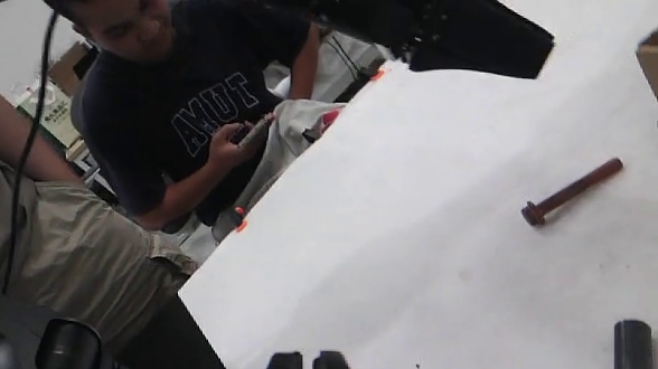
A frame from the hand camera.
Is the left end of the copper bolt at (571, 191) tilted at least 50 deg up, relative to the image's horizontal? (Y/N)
N
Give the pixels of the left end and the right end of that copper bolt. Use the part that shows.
(525, 219) and (621, 161)
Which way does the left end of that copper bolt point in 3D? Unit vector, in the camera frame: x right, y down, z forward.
x=-0.83, y=0.55, z=0.11
